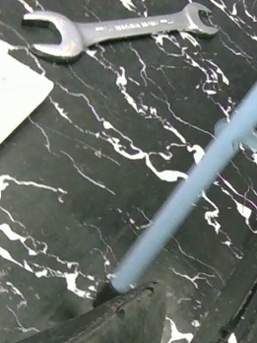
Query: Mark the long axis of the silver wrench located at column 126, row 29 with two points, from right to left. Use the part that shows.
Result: column 215, row 18 and column 29, row 41
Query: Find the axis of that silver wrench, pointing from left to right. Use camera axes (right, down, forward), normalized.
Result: (0.78, -0.35, 0.52)
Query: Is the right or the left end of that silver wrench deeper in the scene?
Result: Right
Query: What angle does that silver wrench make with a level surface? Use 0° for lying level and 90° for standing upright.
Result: 1°
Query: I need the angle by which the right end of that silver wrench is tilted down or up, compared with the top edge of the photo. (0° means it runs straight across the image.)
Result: 7° up
